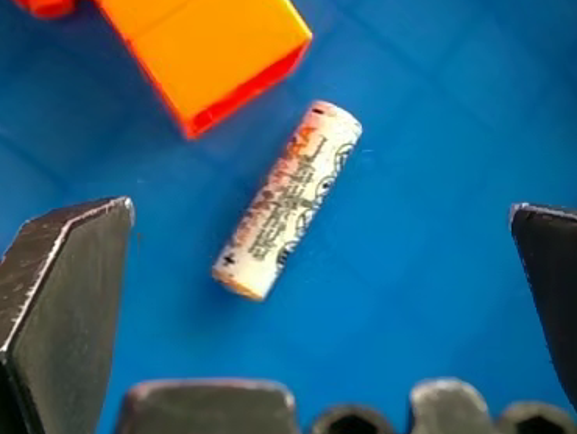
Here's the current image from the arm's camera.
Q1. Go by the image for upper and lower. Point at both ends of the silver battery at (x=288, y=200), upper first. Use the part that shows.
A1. (x=342, y=108) and (x=234, y=292)

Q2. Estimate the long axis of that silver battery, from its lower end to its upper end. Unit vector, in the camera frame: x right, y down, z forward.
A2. x=0.50, y=-0.86, z=0.09

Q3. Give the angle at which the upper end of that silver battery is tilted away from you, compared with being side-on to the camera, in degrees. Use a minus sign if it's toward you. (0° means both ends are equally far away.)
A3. 6

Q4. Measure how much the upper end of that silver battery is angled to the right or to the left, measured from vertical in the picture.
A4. right by 30 degrees

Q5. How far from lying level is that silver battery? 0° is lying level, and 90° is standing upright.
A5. 3 degrees

